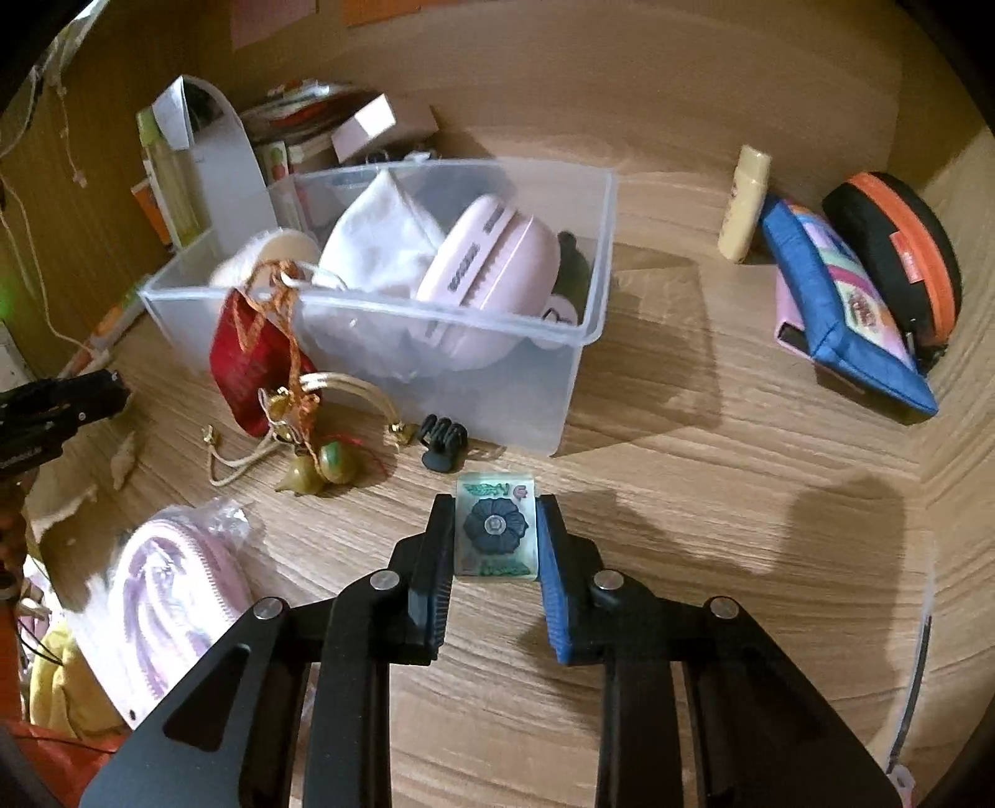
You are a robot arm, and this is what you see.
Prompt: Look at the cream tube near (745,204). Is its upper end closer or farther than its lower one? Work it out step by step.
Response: Ends: upper (759,149); lower (727,260)
Axis, lower to upper (right, down, forward): [-0.06, -0.59, -0.81]
Result: closer

